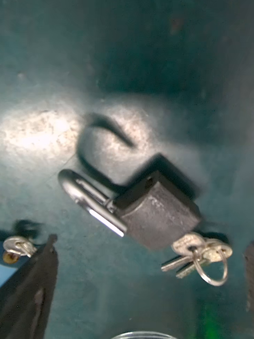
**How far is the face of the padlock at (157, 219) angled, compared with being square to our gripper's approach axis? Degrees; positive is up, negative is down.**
-2

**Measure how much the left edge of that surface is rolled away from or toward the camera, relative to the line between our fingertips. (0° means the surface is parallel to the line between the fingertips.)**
0 deg.

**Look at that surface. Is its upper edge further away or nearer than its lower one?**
Nearer.

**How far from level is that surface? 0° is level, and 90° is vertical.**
1 deg.

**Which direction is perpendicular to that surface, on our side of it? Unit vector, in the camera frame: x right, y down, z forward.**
(-0.07, 0.64, -0.77)

